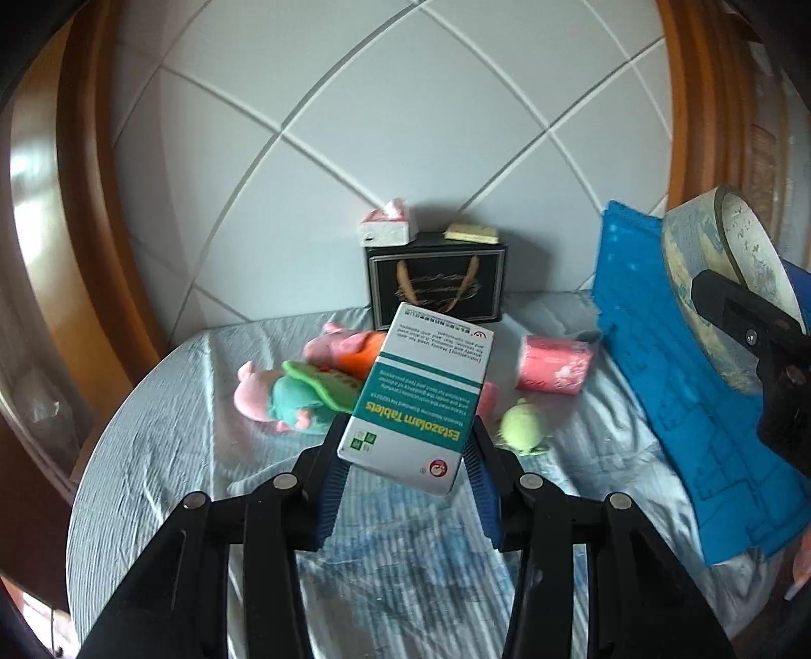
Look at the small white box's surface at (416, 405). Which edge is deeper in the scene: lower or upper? Upper
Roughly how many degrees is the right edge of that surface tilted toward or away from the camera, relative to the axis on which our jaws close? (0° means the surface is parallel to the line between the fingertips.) 0 degrees
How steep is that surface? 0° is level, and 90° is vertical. 28 degrees
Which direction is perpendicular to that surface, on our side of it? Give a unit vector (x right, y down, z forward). (0.01, -0.47, -0.88)
